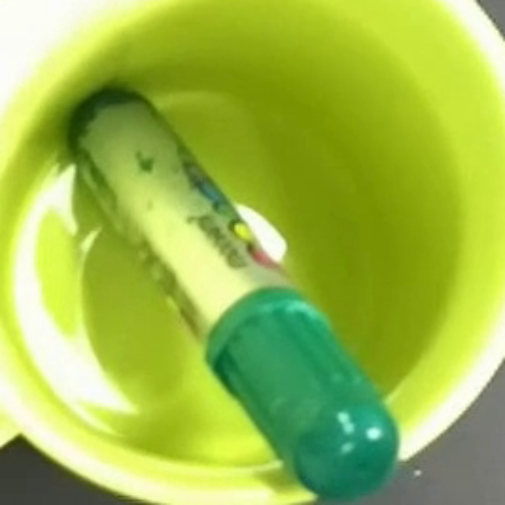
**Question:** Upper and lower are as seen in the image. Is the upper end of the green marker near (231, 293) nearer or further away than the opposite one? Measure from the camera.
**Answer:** Further away.

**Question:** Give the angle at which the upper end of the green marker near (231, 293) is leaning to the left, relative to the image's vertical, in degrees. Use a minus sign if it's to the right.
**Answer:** 37

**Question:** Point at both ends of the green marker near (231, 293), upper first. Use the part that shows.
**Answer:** (87, 98) and (377, 489)

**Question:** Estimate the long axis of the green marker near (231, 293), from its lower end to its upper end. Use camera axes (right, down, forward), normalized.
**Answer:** x=-0.36, y=-0.45, z=0.81

